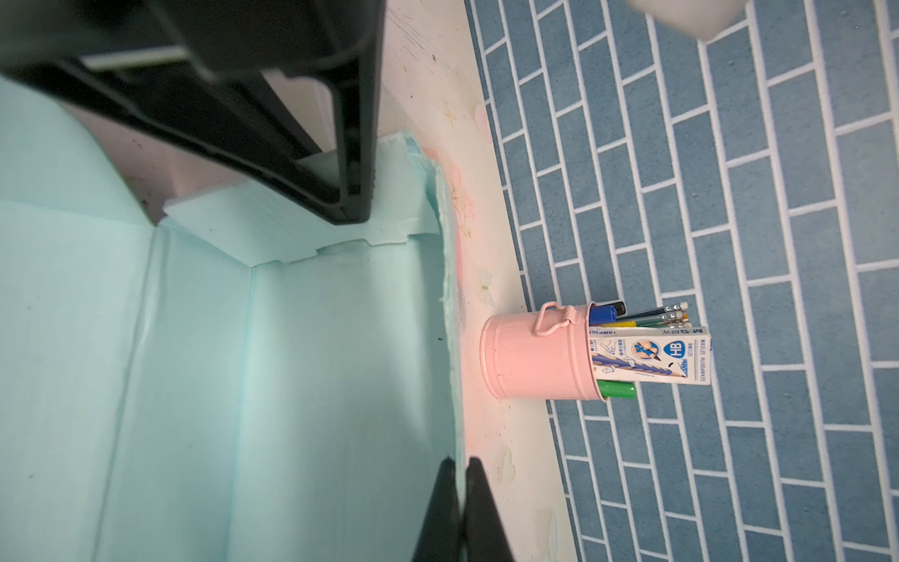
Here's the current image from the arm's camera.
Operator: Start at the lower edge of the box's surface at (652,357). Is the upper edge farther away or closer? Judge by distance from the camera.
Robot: Closer.
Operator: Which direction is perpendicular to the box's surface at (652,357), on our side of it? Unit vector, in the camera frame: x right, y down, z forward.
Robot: [-0.43, 0.40, -0.81]
